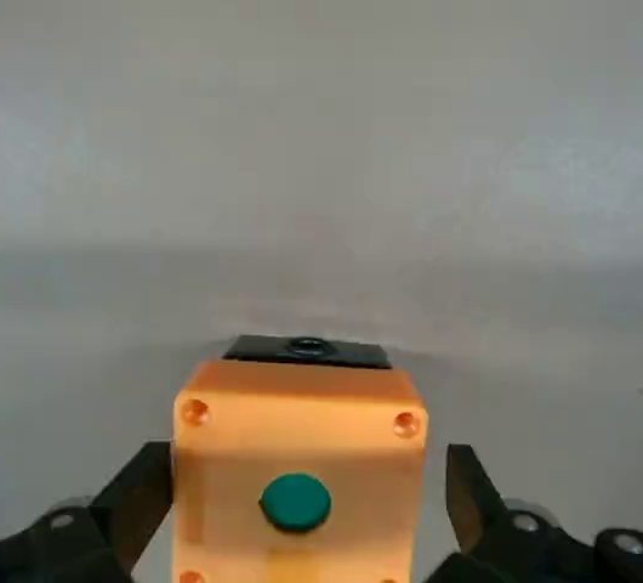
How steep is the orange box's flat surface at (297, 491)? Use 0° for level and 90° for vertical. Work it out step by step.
Normal (right, down, forward): [-0.01, 0.07, -1.00]
Up: [0.00, 0.13, -0.99]
Result: 3°
